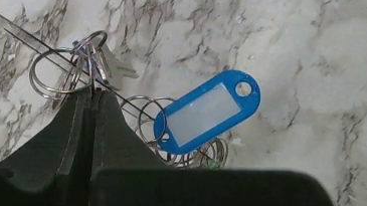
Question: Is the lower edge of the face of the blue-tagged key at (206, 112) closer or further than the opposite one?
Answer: Closer.

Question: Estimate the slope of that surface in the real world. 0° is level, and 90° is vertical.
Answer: 5°.

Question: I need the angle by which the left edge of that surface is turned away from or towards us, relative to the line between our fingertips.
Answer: 18° away from us.

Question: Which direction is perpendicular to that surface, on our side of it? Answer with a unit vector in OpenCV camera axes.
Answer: x=-0.13, y=-0.17, z=-0.98

